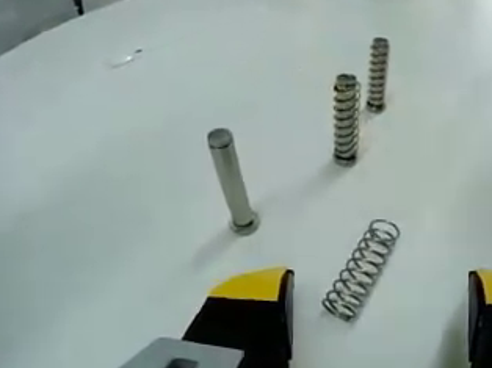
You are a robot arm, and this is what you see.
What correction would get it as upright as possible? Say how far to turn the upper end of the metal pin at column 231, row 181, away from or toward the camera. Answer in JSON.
{"turn": "away", "degrees": 1}
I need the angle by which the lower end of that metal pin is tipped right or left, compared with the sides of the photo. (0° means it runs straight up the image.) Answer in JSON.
{"direction": "right", "degrees": 16}
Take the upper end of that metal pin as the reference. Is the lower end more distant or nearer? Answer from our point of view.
more distant
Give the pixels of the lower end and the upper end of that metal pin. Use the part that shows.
column 248, row 233 and column 217, row 128
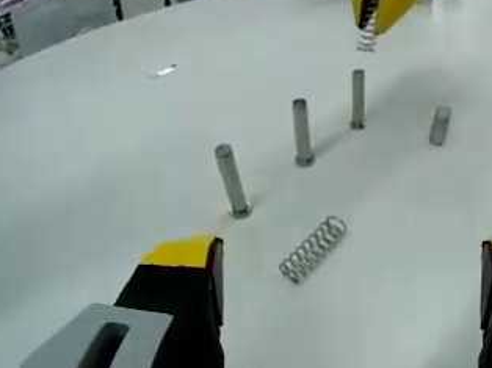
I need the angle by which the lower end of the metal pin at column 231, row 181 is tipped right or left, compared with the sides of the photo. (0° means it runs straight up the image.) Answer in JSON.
{"direction": "right", "degrees": 16}
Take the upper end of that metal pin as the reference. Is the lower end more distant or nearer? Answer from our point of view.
more distant
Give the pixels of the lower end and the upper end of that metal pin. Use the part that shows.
column 242, row 217 and column 221, row 144
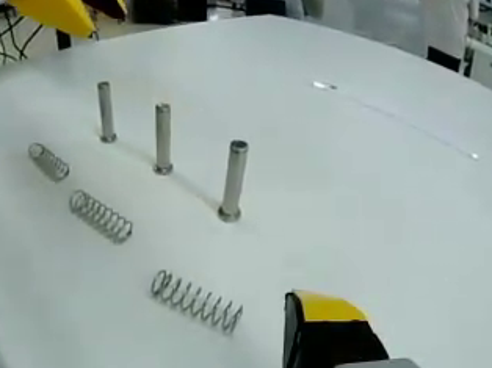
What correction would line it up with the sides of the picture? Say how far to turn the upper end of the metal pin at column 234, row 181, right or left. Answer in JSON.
{"turn": "left", "degrees": 8}
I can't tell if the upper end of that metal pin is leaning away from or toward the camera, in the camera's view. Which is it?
toward
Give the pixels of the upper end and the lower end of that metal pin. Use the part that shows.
column 239, row 140 and column 227, row 221
